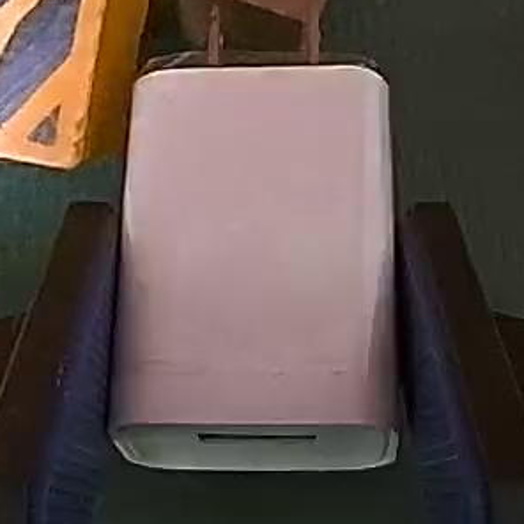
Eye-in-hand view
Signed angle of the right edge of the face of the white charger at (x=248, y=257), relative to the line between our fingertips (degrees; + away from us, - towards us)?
-3

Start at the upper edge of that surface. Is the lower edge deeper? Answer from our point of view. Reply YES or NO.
NO

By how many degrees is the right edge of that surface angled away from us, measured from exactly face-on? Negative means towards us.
-3

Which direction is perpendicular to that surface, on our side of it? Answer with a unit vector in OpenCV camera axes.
[-0.05, -0.29, -0.95]

